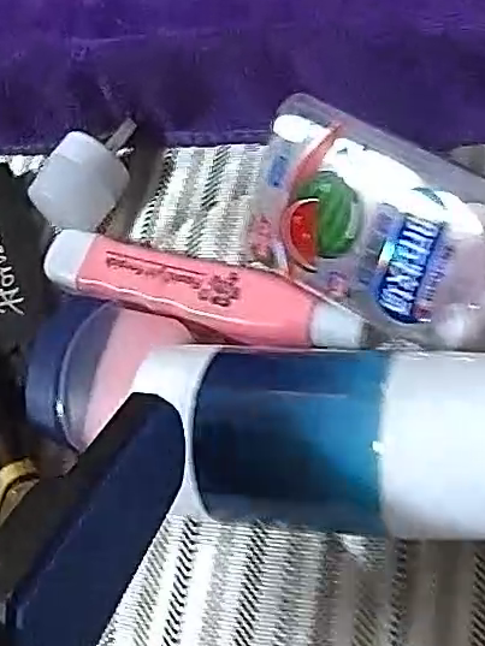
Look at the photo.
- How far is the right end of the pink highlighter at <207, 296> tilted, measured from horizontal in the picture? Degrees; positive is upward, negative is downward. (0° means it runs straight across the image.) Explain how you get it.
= Ends: right <369, 337>; left <47, 249>
Result: -15
